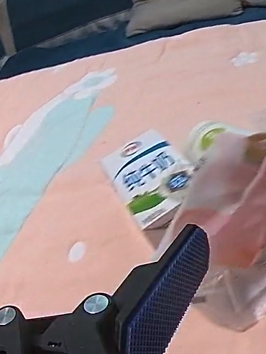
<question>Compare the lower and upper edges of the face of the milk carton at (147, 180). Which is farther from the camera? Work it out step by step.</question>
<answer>Normal (right, down, forward): x=-0.36, y=-0.71, z=-0.61
Result: the upper edge</answer>
